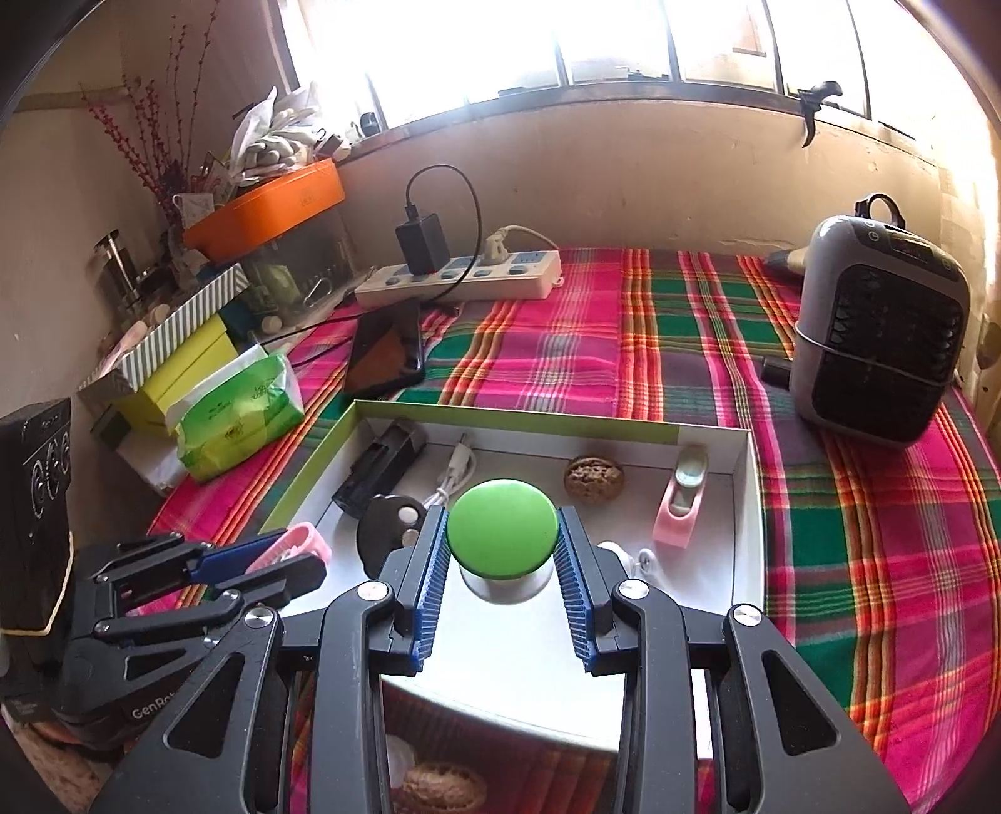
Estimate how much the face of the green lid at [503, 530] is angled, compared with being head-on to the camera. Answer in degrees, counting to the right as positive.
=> -5
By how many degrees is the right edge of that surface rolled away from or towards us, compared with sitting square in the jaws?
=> 6° towards
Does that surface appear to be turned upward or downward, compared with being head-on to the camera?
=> up
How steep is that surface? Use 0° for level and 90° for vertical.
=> 10°
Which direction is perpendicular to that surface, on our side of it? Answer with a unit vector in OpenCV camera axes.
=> (-0.09, -0.66, -0.74)
